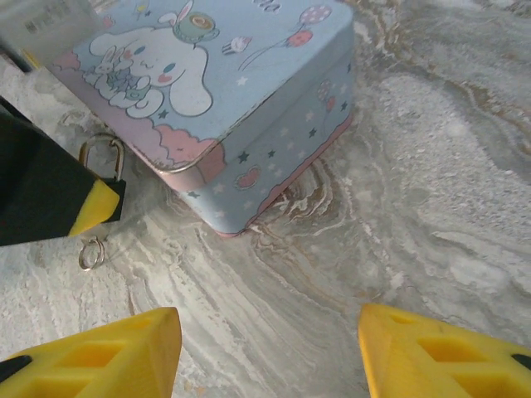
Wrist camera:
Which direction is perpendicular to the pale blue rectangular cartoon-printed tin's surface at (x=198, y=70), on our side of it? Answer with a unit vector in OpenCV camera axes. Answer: (-0.23, -0.47, -0.85)
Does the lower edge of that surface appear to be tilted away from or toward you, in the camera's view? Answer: toward me
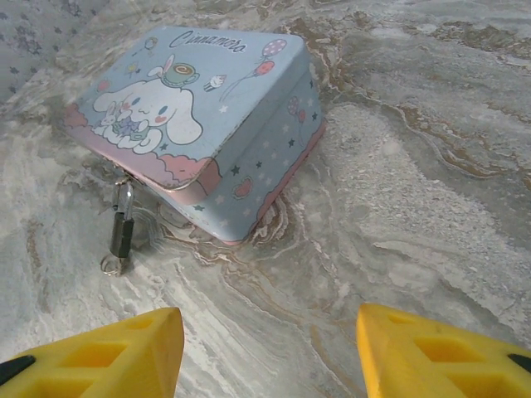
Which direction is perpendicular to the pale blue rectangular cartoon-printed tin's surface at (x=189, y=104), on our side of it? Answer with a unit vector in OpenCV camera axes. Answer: (-0.35, -0.51, -0.78)
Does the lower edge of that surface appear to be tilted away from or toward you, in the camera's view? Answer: toward me
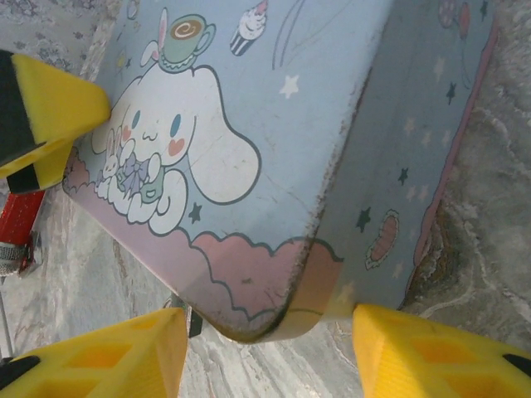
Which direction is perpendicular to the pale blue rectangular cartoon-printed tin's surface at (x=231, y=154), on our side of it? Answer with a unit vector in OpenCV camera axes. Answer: (-0.65, -0.21, -0.73)
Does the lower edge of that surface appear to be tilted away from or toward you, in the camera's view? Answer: toward me
